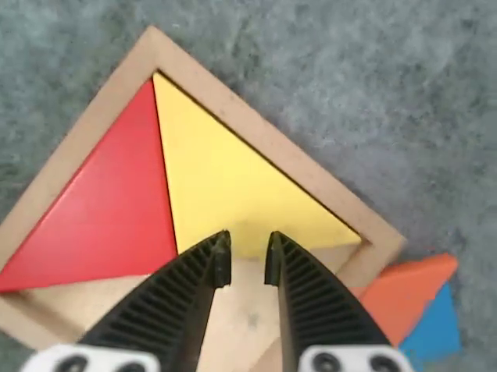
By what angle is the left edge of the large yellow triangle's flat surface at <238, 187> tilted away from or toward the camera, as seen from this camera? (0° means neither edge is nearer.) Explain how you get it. Normal (right, down, forward): x=0.04, y=0.17, z=-0.98
Result: 1° toward.
